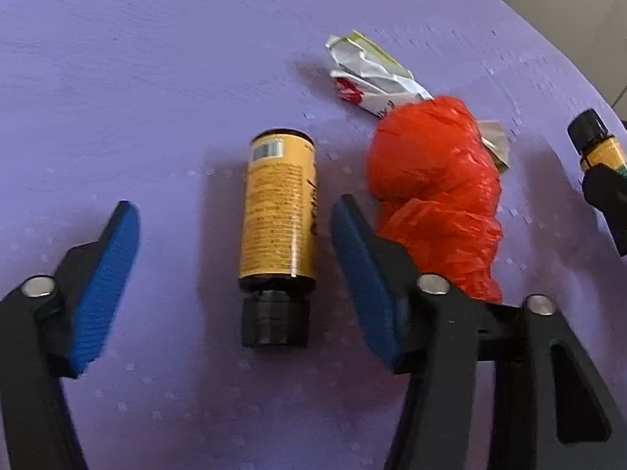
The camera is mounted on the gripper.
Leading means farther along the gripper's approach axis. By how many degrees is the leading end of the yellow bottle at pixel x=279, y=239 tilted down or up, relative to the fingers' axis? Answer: 38 degrees up
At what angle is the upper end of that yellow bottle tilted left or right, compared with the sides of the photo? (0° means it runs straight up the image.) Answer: 2 degrees right
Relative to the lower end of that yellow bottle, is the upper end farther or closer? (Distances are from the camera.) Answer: farther
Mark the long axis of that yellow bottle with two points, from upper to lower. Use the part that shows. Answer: x=282, y=128 and x=273, y=348
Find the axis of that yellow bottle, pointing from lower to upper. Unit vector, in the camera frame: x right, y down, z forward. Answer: (-0.01, -0.95, 0.32)
